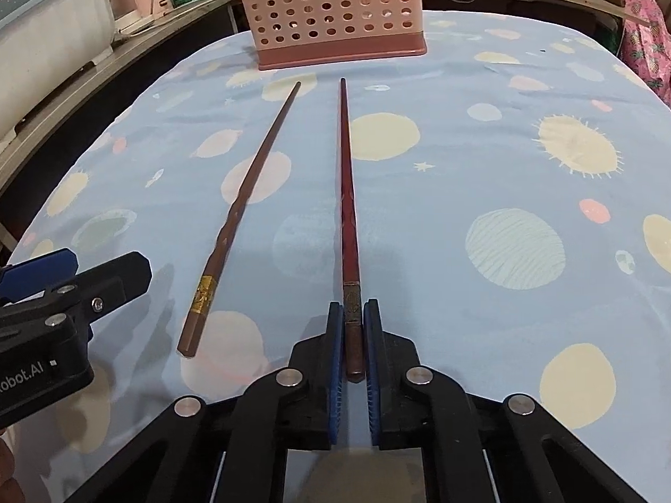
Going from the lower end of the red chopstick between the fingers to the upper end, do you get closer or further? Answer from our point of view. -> further
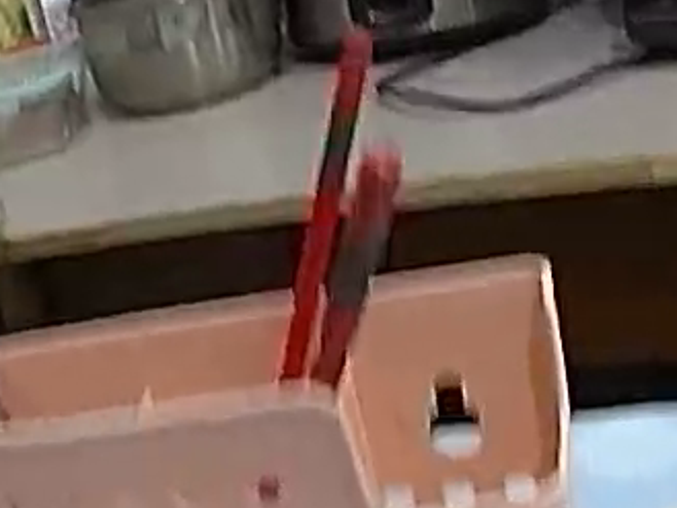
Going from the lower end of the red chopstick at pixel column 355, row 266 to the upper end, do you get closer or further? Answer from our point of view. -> closer
